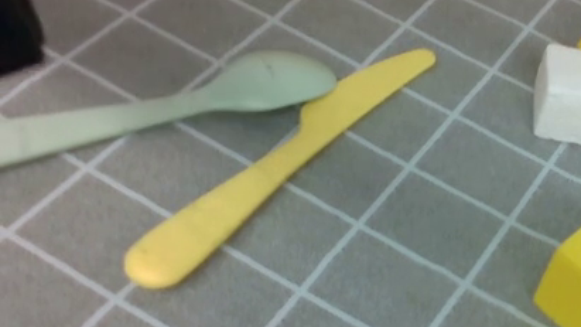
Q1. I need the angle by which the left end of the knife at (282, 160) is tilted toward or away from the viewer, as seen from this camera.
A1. toward by 37 degrees

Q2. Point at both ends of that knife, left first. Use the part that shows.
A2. (135, 283) and (423, 40)

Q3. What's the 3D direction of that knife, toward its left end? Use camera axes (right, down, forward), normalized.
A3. x=-0.61, y=0.53, z=-0.59

